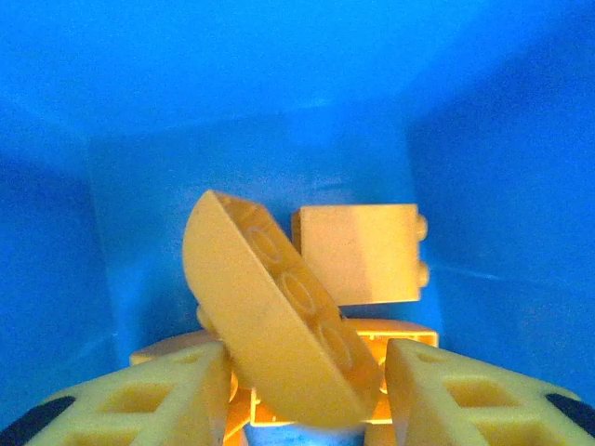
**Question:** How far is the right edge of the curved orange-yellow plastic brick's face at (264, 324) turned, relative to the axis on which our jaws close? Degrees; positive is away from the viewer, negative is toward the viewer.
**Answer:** -24

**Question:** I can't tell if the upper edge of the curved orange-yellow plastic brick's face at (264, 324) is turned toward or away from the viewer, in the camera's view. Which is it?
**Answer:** Toward the viewer.

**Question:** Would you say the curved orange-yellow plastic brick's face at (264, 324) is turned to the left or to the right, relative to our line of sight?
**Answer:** To the left.

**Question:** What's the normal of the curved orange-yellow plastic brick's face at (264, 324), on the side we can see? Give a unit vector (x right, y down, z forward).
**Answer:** x=-0.43, y=0.09, z=-0.90

